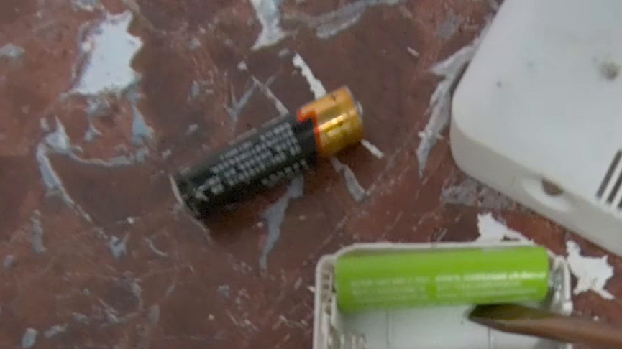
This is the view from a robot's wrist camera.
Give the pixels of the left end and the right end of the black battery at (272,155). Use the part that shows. (181,202) and (361,109)
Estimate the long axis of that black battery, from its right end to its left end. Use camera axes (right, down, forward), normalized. [-0.89, 0.45, -0.01]
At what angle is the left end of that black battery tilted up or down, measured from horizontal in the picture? 27° down
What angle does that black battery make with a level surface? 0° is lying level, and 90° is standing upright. 1°
